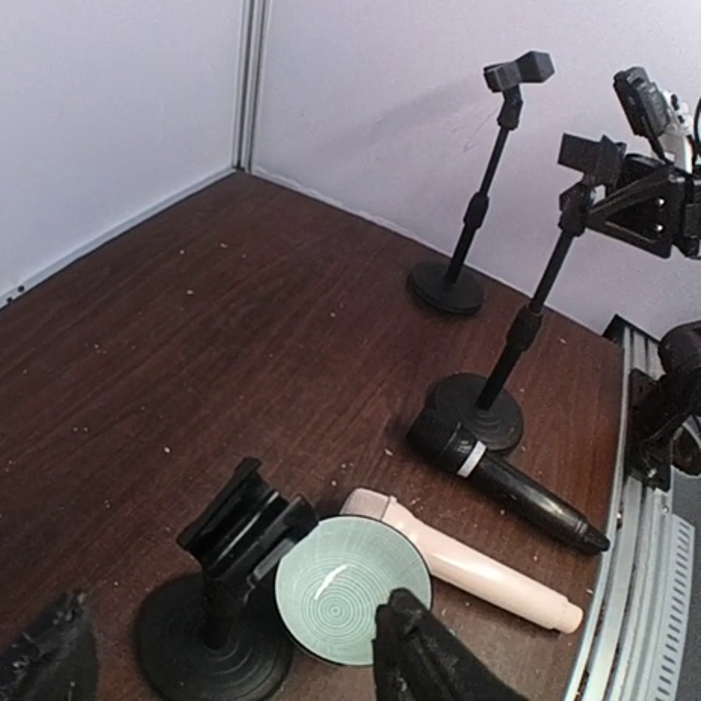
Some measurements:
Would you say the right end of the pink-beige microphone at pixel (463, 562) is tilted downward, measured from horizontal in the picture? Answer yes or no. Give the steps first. Ends: right (577, 629); left (351, 493)
Result: yes
